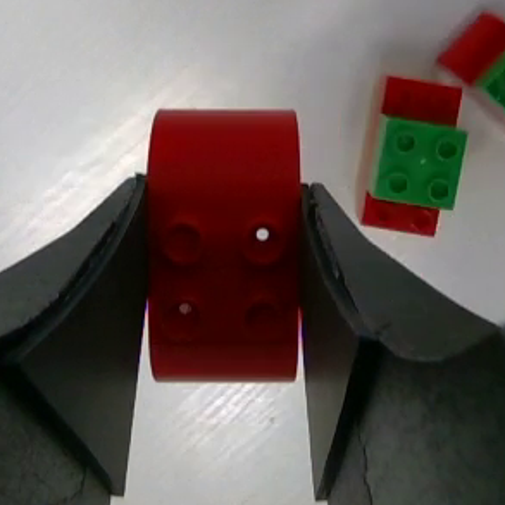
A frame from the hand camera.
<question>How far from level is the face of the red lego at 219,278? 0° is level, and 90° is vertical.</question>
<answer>5 degrees.</answer>
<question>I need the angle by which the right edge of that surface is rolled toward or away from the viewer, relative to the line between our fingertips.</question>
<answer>1 degree away from the viewer.</answer>
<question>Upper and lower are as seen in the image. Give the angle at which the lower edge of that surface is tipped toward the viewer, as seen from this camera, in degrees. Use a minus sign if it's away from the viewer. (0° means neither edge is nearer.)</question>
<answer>-21</answer>
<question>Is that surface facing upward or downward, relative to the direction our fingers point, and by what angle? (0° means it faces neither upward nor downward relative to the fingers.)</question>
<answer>44 degrees upward.</answer>
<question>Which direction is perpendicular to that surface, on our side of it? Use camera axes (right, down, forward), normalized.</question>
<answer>(0.01, 0.32, -0.95)</answer>
